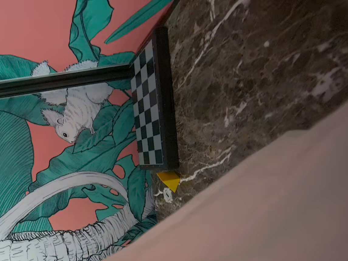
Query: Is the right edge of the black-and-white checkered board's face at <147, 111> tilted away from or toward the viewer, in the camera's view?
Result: Toward.
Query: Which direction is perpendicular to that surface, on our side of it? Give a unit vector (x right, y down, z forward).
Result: (-0.84, 0.09, -0.53)
